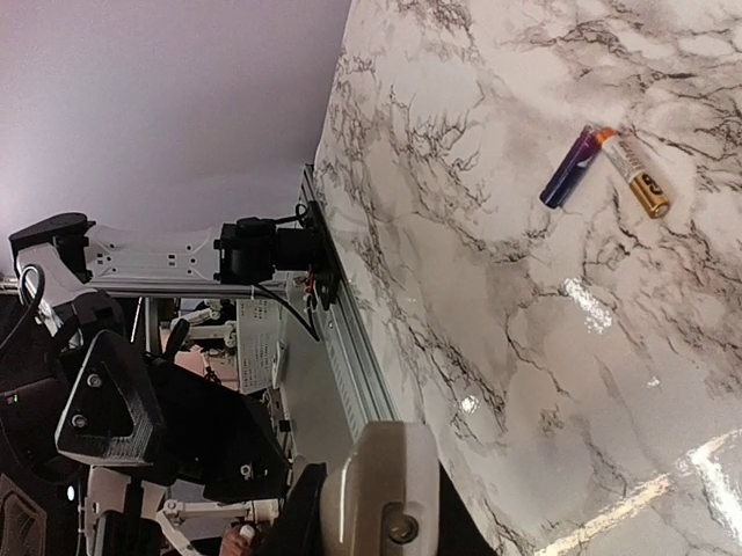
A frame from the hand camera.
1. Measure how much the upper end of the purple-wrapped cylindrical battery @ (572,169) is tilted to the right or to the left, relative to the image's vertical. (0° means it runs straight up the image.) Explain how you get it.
Ends: upper (596,131); lower (547,206)
Result: To the right by 33°.
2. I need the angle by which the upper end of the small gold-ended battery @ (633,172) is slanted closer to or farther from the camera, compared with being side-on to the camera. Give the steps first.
Ends: upper (600,130); lower (664,215)
Axis, lower to upper (right, down, forward): x=-0.22, y=-0.83, z=0.51
Result: Farther from the camera by 28°.
